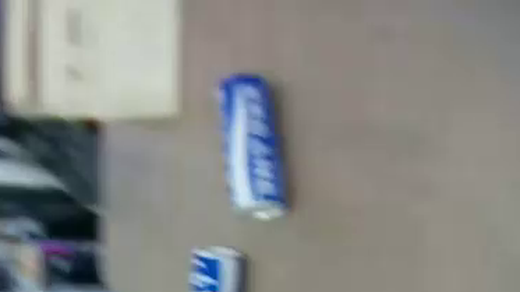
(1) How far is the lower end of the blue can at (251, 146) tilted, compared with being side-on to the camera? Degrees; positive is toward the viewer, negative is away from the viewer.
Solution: 19
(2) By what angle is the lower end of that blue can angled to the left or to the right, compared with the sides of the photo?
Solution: 8° right.
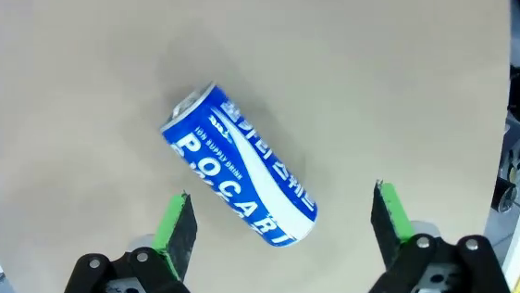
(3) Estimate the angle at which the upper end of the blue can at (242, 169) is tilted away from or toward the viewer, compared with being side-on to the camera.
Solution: 25° toward.
